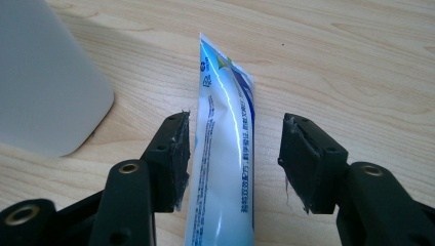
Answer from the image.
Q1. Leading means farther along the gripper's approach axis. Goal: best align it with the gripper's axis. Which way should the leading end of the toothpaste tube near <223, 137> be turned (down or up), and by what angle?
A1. turn it 52° down

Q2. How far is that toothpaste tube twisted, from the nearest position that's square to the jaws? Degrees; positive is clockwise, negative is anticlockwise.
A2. 0

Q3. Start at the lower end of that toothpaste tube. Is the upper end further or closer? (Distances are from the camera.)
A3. further

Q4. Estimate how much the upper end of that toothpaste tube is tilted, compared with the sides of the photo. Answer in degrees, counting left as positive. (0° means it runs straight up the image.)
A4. 0

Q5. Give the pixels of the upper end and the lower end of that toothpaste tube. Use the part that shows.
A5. <222, 34> and <223, 245>

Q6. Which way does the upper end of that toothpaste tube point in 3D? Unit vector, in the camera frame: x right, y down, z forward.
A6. x=0.00, y=-0.93, z=0.36

